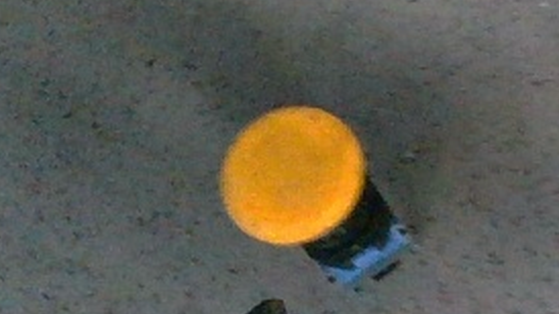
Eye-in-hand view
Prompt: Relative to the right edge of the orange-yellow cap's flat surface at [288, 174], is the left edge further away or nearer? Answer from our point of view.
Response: Further away.

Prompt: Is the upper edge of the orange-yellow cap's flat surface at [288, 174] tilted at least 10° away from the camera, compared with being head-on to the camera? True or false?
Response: True.

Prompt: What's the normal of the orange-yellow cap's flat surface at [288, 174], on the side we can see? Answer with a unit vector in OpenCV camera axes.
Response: (-0.33, -0.32, -0.89)

